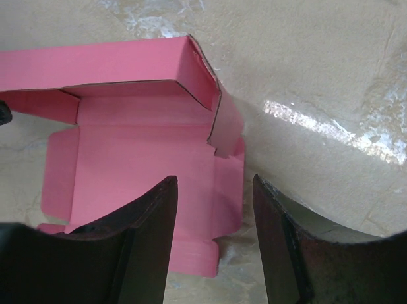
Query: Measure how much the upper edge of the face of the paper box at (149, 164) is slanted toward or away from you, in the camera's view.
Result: 4° toward
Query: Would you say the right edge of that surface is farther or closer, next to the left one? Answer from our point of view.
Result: Closer
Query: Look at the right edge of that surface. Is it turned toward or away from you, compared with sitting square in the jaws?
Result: Toward
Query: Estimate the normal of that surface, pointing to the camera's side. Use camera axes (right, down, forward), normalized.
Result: (-0.26, 0.01, -0.96)
